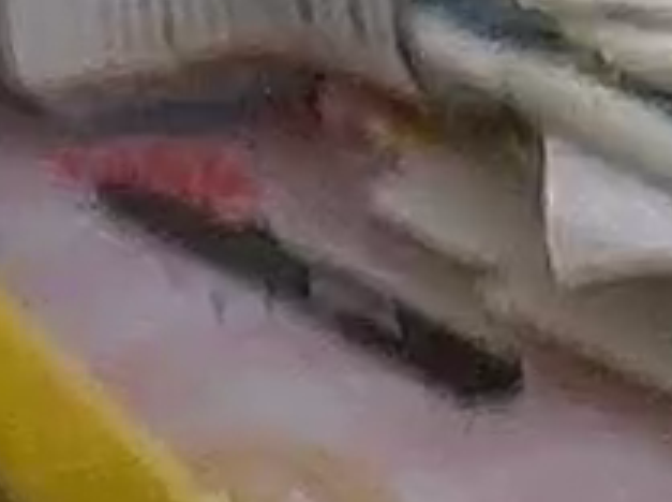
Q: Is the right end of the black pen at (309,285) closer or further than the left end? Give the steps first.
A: Ends: right (519,395); left (96,182)
Axis, left to right (right, down, forward): x=0.71, y=0.33, z=-0.62
Result: Closer
